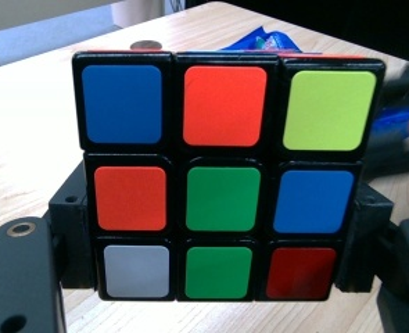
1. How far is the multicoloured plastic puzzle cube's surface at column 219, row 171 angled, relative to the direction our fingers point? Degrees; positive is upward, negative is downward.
-1
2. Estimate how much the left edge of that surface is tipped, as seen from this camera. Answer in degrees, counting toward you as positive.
5
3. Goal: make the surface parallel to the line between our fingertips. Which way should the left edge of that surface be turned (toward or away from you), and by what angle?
Turn it toward me by 3°.
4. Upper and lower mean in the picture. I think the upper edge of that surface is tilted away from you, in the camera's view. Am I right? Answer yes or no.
No.
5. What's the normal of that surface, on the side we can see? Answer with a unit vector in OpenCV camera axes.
x=0.04, y=0.32, z=-0.95
